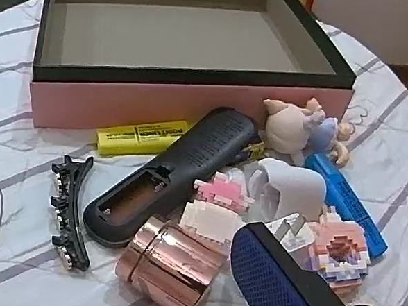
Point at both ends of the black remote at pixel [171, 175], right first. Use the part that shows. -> [246, 111] and [92, 236]
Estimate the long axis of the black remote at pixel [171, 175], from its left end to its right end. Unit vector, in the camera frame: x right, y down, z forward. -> [0.66, -0.54, 0.53]
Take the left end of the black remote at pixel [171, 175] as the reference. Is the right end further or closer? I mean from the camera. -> Further
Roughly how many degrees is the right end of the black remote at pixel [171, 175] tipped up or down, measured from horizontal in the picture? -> 39° up
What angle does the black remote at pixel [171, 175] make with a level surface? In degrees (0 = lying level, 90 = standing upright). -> 8°
